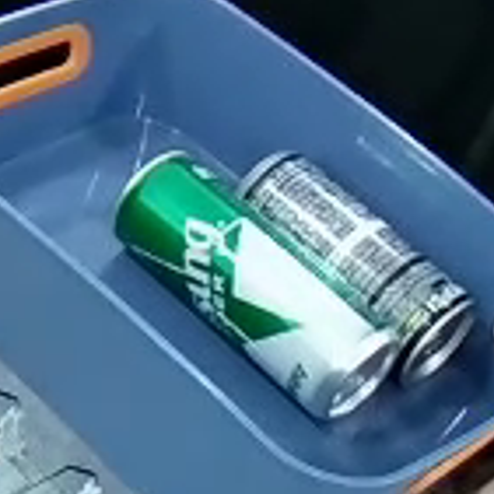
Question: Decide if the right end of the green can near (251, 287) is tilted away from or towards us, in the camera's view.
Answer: towards

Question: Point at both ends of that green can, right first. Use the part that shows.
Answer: (367, 399) and (132, 179)

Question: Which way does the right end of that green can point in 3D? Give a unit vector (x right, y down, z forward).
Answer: x=0.67, y=0.62, z=-0.39

